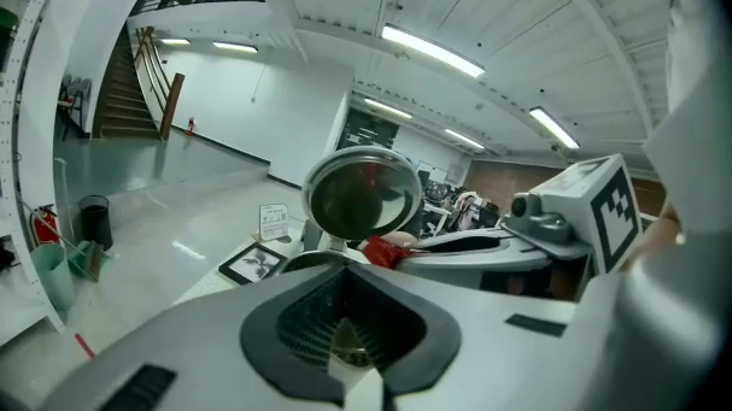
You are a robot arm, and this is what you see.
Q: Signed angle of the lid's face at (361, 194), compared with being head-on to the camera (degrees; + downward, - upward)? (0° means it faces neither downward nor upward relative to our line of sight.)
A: 35
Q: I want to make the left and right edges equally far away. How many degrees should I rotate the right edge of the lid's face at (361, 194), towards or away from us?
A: turn it 4° towards us
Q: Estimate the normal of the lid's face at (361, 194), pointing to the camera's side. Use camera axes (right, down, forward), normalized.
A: (0.08, 0.63, -0.78)
